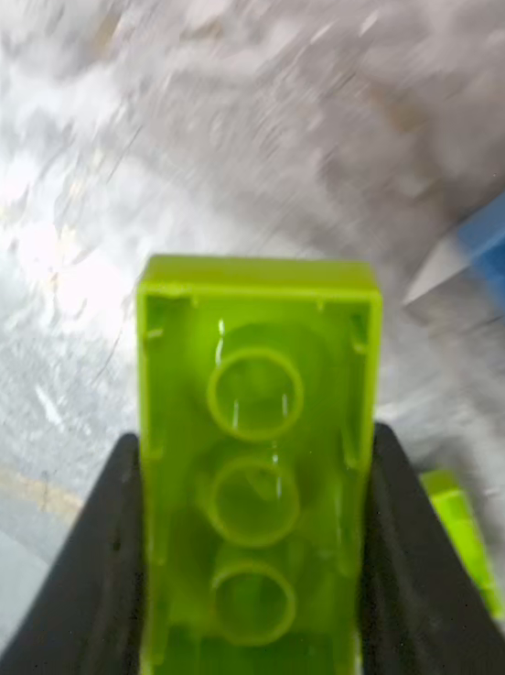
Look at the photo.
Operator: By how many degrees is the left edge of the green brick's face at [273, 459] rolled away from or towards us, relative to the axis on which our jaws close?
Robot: away from us by 2 degrees
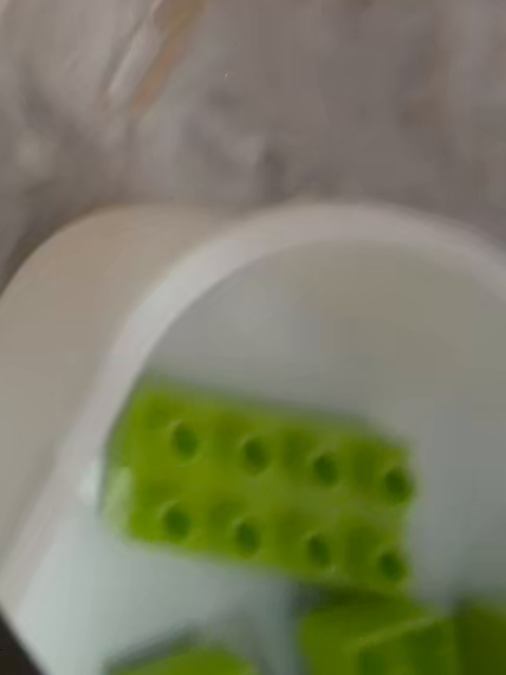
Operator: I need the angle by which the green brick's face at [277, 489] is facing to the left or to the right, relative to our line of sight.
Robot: to the right by 38 degrees
